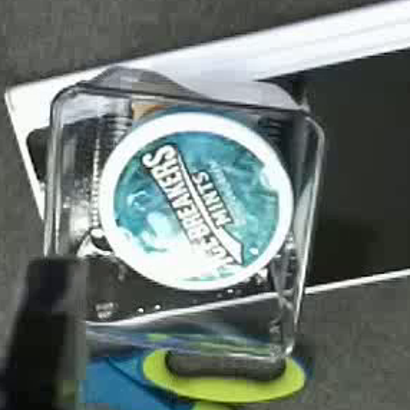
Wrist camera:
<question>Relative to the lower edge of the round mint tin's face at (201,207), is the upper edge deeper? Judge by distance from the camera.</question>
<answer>no</answer>
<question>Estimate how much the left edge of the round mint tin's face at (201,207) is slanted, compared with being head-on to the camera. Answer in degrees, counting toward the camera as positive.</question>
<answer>-2</answer>
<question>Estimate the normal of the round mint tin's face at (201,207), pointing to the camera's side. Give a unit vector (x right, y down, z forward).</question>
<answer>[-0.04, 0.26, -0.96]</answer>
